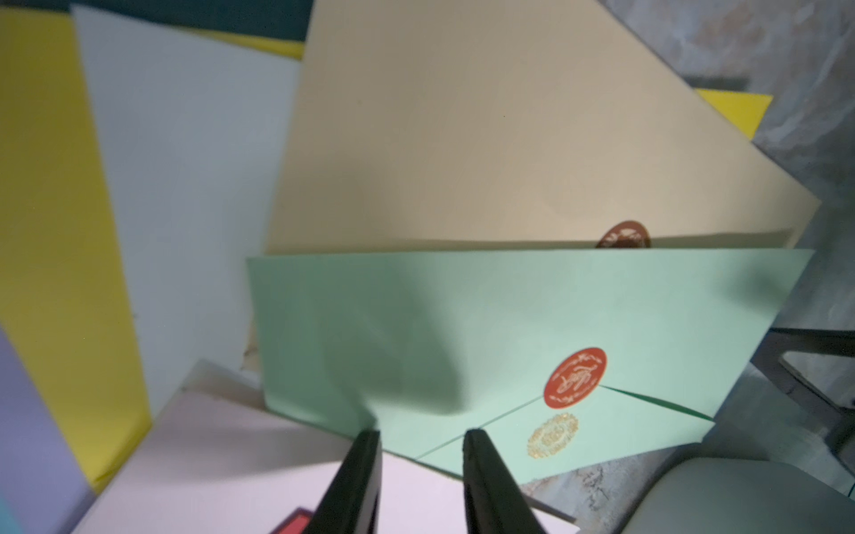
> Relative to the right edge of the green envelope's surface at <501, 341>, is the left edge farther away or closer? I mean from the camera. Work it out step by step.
Normal (right, down, forward): (0.28, 0.37, -0.88)
Result: closer
